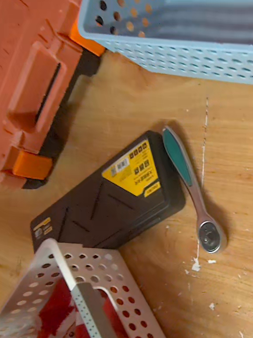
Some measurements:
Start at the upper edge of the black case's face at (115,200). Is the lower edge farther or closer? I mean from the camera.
closer
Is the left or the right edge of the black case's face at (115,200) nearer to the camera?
right
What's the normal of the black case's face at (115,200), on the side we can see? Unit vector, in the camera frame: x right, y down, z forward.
[-0.77, -0.17, -0.62]
